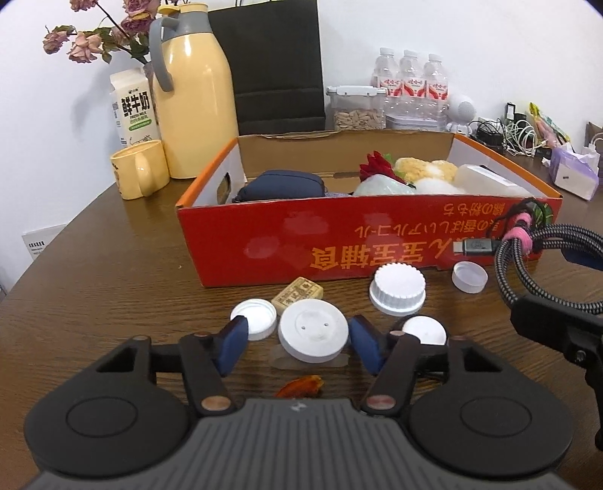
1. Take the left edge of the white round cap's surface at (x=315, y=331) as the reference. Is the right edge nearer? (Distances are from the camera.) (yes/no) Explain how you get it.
Normal (right, down, forward): (0.11, -0.76, -0.65)
Result: no
